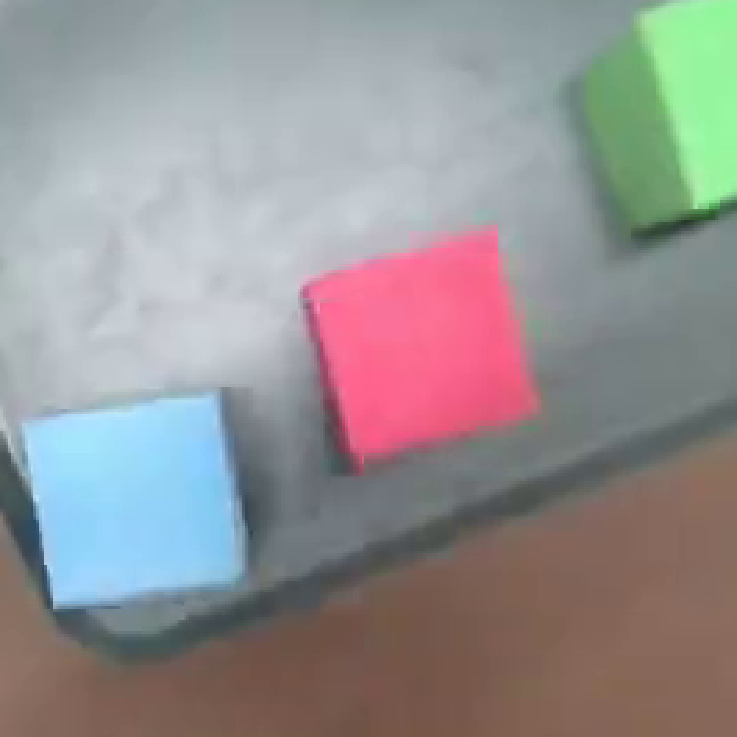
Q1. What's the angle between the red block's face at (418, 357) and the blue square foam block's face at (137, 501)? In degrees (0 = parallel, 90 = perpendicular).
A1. 2 deg

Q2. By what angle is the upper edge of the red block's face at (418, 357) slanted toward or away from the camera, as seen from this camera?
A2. 0 deg

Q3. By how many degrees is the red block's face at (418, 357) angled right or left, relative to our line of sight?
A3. Right by 7 deg

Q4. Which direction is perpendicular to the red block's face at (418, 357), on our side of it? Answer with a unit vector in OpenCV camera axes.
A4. (0.08, 0.01, -1.00)

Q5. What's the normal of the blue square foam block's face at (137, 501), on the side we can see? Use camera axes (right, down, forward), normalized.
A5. (0.05, 0.02, -1.00)

